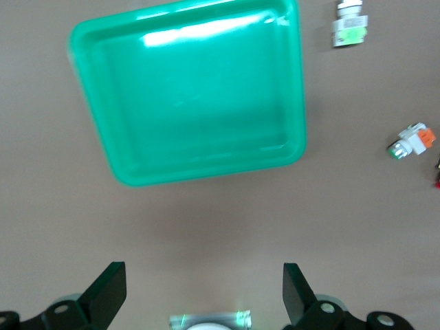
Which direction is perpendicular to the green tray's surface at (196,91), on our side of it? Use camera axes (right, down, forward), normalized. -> [-0.03, 0.37, -0.93]
